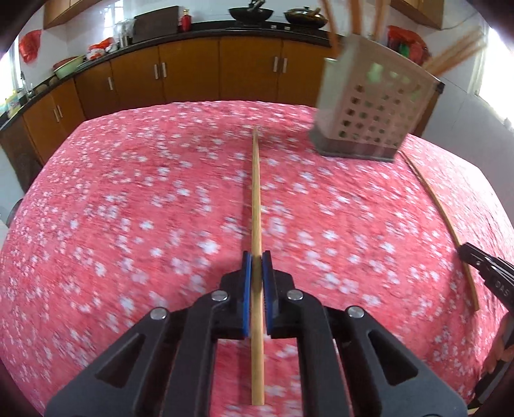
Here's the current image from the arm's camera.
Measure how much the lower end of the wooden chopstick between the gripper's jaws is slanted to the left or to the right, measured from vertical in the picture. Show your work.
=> Ends: lower (257, 405); upper (255, 128)
Result: 0°
